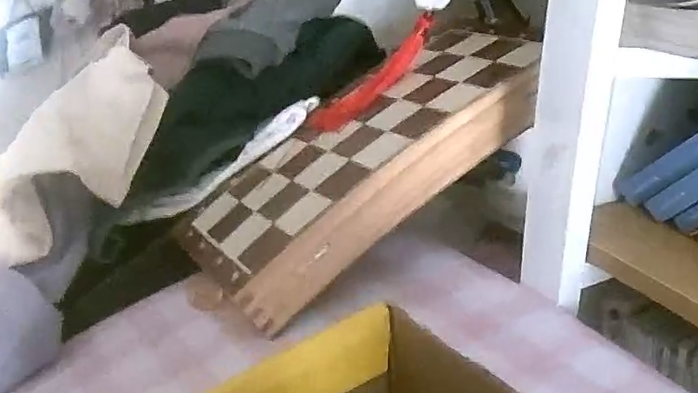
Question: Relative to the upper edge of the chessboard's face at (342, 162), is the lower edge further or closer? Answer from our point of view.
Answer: Closer.

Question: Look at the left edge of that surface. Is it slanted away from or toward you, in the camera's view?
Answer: Away.

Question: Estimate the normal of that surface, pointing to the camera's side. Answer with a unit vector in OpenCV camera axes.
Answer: (-0.45, -0.73, -0.52)

